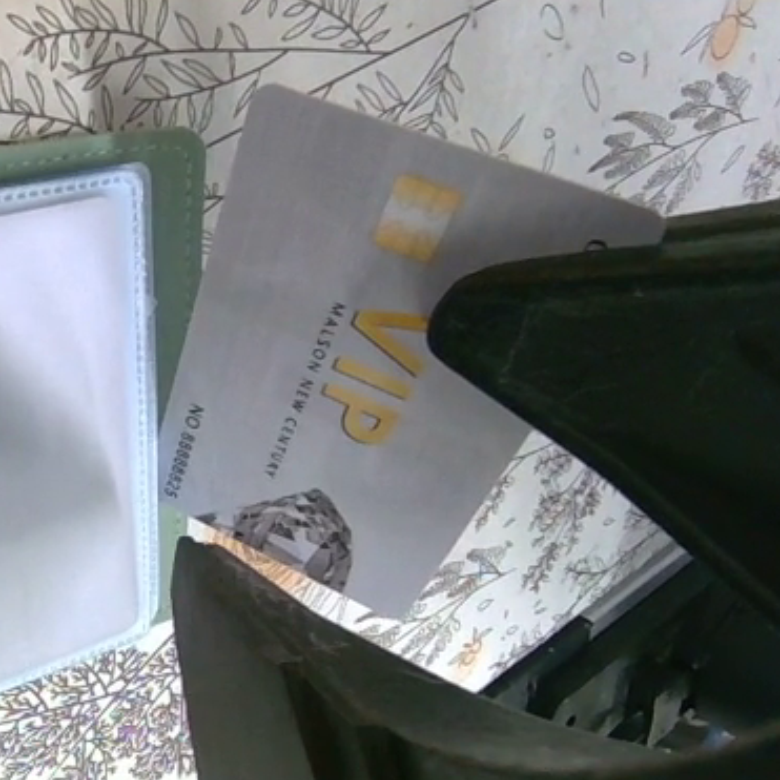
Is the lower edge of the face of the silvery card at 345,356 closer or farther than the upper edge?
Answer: Farther
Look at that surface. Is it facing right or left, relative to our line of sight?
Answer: Left
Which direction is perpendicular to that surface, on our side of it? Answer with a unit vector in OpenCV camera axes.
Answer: (-0.23, 0.52, -0.82)
